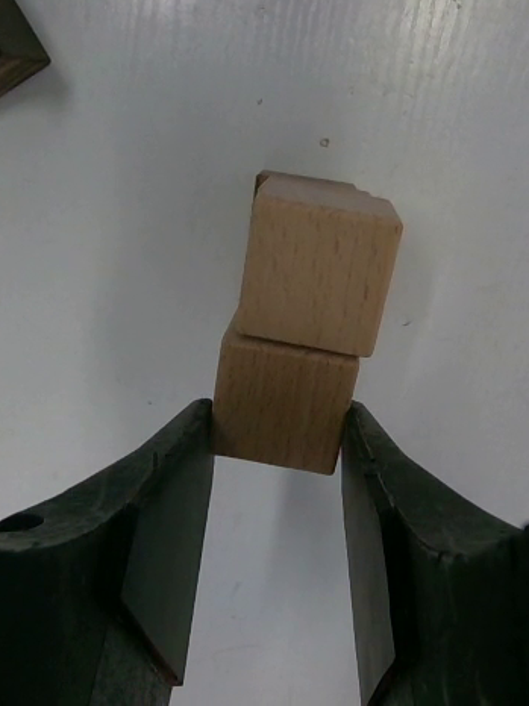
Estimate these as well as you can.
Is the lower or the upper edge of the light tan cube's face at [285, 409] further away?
the lower edge

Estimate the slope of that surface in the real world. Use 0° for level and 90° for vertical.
1°

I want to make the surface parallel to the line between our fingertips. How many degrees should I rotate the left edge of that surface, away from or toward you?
turn it toward me by 2°

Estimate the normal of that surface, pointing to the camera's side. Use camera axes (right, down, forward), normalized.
x=-0.11, y=0.40, z=-0.91

